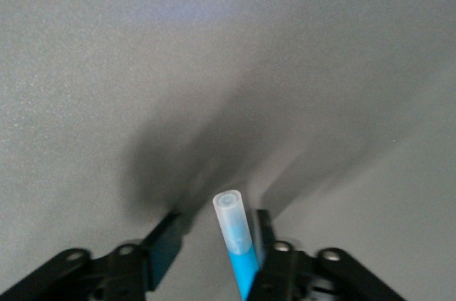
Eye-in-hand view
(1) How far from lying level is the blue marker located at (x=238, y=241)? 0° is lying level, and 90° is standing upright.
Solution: 5°
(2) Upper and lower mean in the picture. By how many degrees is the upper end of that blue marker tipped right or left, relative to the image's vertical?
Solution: left by 15°
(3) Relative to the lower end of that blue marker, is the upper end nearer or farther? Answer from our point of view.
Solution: nearer
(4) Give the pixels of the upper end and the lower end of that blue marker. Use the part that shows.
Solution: (x=225, y=191) and (x=253, y=297)
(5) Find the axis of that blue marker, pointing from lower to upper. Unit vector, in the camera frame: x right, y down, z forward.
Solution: x=-0.22, y=-0.89, z=-0.39
